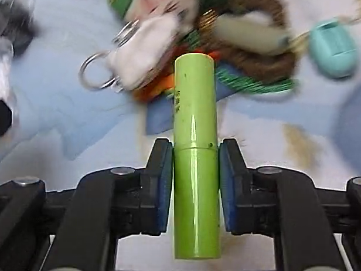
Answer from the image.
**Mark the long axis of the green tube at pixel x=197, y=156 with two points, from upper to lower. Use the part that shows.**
x=195, y=53 and x=198, y=258

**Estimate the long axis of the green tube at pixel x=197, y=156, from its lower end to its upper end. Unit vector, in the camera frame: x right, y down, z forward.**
(0.00, -0.95, 0.30)

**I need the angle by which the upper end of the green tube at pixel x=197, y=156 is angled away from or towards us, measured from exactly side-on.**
16 deg away from us.

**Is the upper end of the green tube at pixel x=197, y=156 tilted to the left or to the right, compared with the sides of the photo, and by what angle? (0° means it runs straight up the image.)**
1 deg to the left.

